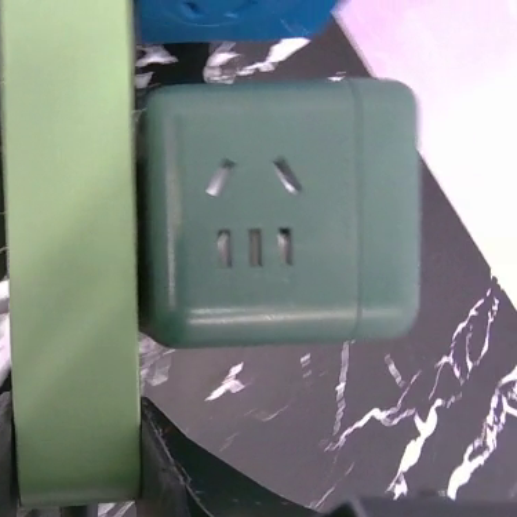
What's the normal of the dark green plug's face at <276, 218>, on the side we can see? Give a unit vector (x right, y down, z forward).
x=0.33, y=-0.09, z=-0.94

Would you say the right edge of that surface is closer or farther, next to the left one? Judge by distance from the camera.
farther

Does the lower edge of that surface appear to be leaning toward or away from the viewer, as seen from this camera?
toward the viewer

